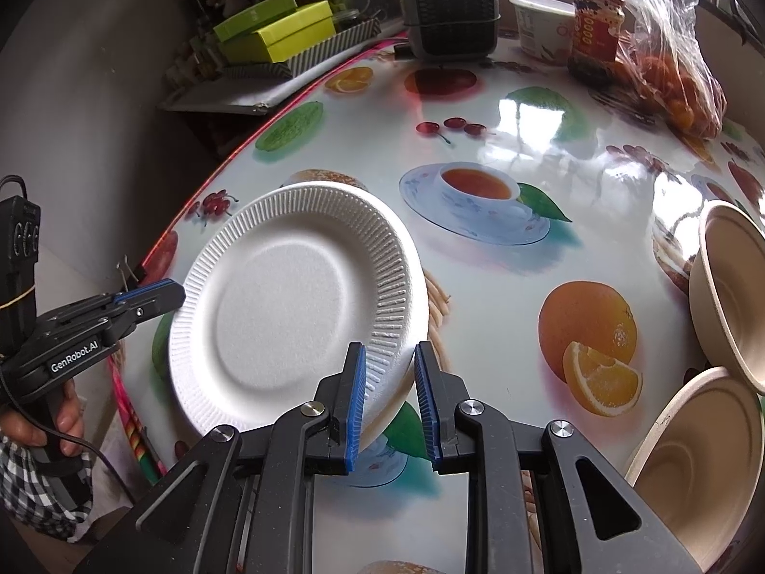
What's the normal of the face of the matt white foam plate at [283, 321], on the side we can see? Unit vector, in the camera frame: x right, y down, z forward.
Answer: [-0.24, -0.37, -0.90]
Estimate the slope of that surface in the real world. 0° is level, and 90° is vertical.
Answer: 4°
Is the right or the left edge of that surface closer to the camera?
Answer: right
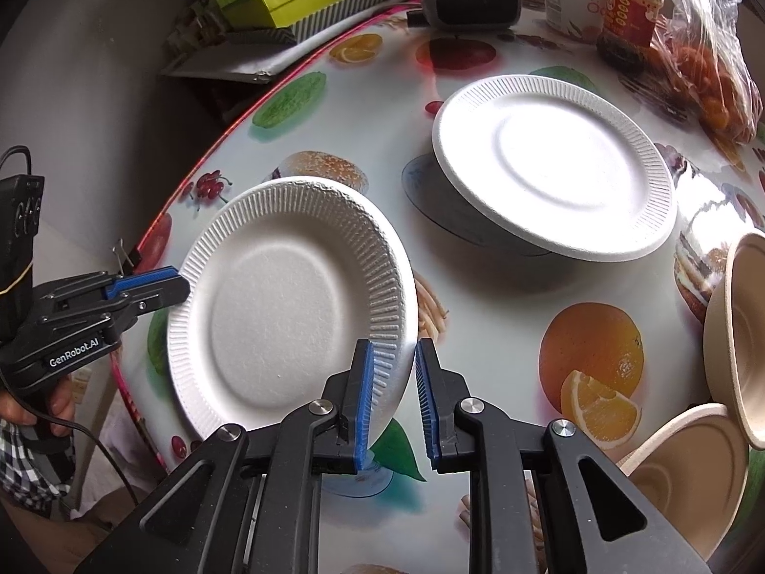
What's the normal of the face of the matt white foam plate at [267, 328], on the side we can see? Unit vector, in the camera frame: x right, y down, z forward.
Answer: [-0.24, -0.26, -0.94]
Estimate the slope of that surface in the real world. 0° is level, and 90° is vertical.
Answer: 4°
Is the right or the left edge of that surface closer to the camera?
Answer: right
